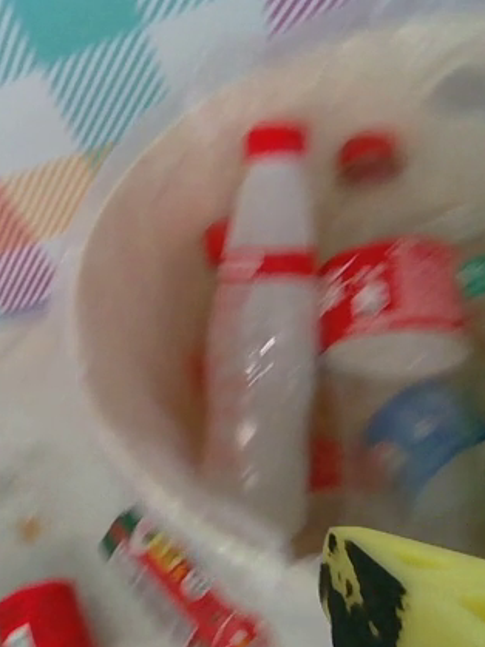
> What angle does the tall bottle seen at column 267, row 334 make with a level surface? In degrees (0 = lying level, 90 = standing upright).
31 degrees
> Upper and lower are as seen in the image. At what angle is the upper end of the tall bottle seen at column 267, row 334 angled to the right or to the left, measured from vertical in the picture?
2 degrees right
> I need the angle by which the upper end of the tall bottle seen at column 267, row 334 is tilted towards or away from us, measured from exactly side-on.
2 degrees away
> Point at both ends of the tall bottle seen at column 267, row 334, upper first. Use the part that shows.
column 273, row 122 and column 259, row 545
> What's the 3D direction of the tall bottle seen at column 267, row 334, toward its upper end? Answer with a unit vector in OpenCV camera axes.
[0.03, -1.00, 0.05]
